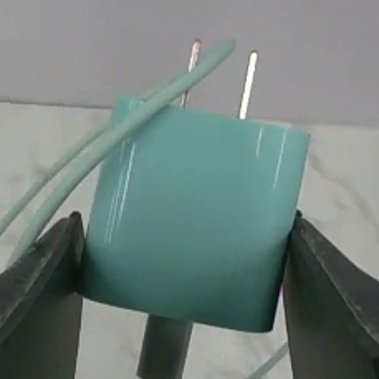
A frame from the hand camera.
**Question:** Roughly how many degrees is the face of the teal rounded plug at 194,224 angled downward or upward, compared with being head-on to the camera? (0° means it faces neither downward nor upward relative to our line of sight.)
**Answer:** 5° down

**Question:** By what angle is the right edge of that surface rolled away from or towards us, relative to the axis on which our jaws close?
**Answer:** 2° away

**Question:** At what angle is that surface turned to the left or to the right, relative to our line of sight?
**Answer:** 2° right

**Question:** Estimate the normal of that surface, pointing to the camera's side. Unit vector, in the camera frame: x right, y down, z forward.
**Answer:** x=0.03, y=0.03, z=-1.00

